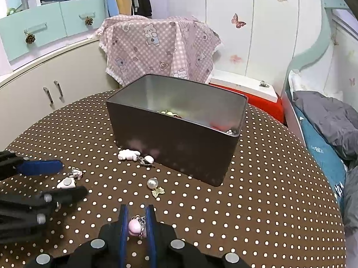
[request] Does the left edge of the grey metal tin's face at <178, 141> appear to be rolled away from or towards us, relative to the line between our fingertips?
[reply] Away
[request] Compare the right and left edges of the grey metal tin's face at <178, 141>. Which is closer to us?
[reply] Right
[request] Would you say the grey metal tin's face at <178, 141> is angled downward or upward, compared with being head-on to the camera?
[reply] Down
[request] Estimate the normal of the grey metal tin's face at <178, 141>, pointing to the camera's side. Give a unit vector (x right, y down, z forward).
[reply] (-0.40, 0.54, -0.73)
